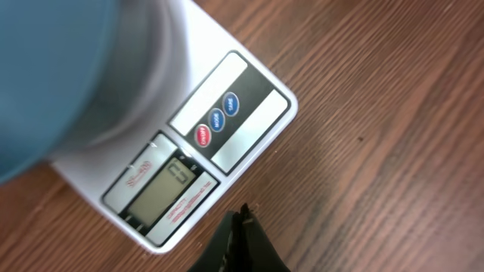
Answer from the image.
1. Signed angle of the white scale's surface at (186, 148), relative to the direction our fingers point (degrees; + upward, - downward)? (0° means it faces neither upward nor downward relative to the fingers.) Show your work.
Normal (right, down, forward): x=0.00, y=0.09, z=-1.00
Fingers: x=0.01, y=-0.44, z=0.90
Result: 21
